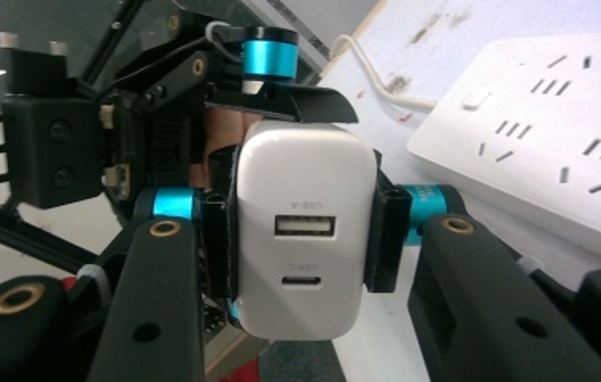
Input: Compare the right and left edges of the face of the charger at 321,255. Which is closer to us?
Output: The left edge.
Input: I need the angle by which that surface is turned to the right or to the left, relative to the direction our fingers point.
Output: 1° to the right.
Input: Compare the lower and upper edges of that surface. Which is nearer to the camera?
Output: The upper edge.
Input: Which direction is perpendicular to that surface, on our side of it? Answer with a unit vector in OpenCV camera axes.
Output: [0.12, 0.26, -0.96]
